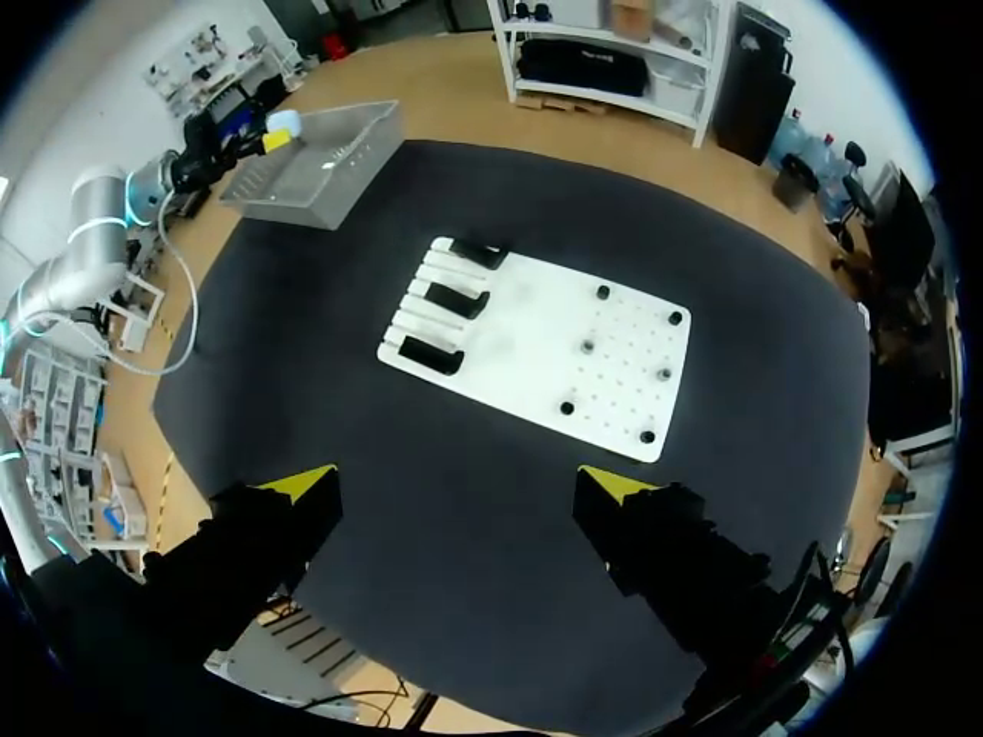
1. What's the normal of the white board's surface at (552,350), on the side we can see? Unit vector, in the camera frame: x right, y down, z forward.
(-0.15, -0.24, -0.96)
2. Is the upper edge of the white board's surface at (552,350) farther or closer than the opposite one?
farther
